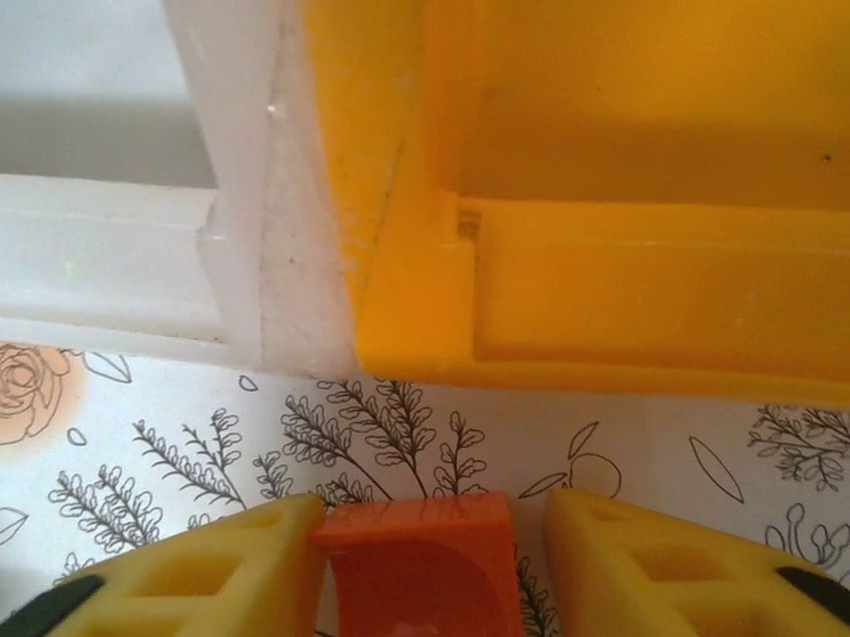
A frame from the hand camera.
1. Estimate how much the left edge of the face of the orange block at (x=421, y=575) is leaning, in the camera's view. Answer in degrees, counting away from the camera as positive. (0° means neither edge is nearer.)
10
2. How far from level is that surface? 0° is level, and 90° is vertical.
17°
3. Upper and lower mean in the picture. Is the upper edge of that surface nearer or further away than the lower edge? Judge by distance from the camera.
Nearer
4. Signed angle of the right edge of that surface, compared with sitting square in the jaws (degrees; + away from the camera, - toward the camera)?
-7
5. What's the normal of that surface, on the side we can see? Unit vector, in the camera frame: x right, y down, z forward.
[-0.13, 0.21, -0.97]
